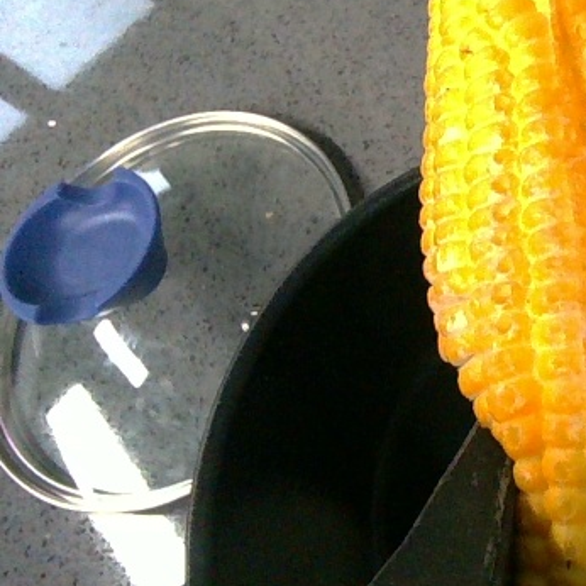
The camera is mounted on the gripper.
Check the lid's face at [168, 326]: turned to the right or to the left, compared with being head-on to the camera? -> Left.
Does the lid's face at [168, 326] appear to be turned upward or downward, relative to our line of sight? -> Up.
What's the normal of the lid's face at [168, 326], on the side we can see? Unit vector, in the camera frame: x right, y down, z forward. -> x=-0.47, y=-0.34, z=-0.82
